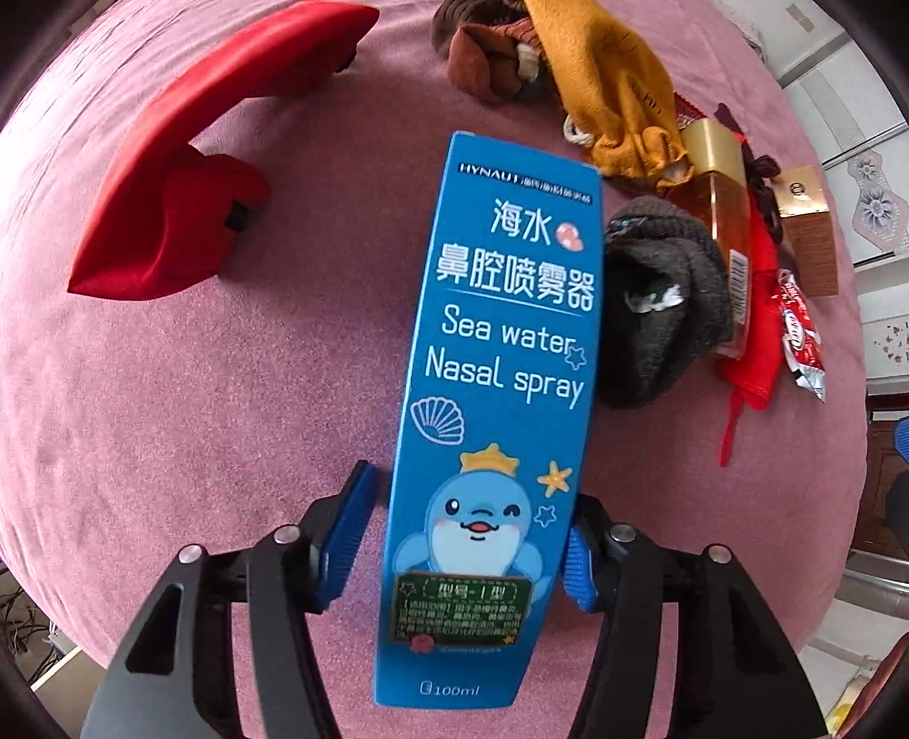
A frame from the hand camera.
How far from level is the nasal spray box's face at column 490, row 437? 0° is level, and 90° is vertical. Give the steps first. Normal (right, down, forward): (0.11, -0.06, -0.99)
Up: (0.14, -0.09, -0.99)
Result: 2 degrees
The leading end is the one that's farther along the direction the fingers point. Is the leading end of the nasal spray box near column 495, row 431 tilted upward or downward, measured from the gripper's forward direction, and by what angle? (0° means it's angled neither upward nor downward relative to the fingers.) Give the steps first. Ends: upper column 527, row 137; lower column 440, row 718
Axis, lower to upper (right, down, forward): (0.14, -0.99, 0.07)
Fingers: (-0.01, -0.24, 0.97)
Result: 72 degrees upward
